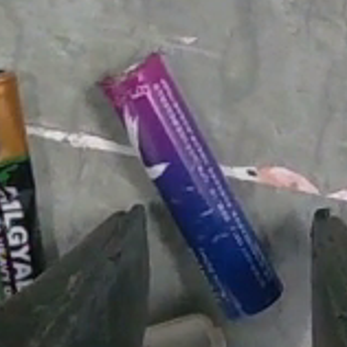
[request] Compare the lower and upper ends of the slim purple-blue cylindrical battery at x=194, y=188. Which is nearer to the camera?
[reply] Upper
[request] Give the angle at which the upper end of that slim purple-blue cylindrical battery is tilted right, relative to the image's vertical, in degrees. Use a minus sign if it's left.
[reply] -27
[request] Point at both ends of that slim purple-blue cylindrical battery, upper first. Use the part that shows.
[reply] x=130, y=64 and x=259, y=312
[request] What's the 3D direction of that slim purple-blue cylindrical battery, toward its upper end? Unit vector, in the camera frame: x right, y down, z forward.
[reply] (-0.46, -0.87, -0.18)
